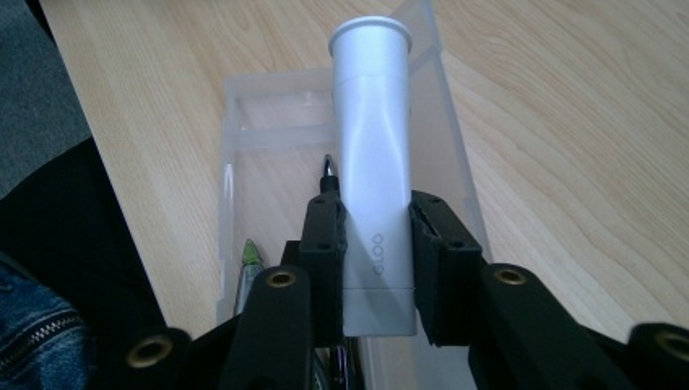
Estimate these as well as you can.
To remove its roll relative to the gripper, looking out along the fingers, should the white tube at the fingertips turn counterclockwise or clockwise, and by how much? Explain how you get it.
Ends: upper 367,17; lower 385,335
Axis, lower to upper (right, down, forward): [-0.04, -0.99, 0.14]
Fingers: [-0.01, -0.31, 0.95]
Result: turn it 3° clockwise
